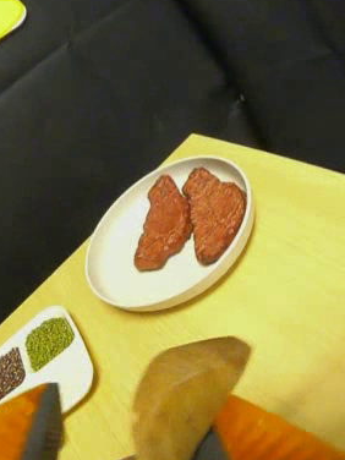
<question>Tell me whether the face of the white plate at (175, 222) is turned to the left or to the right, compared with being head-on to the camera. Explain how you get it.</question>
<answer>Normal (right, down, forward): (-0.60, -0.49, -0.63)
Result: to the left</answer>
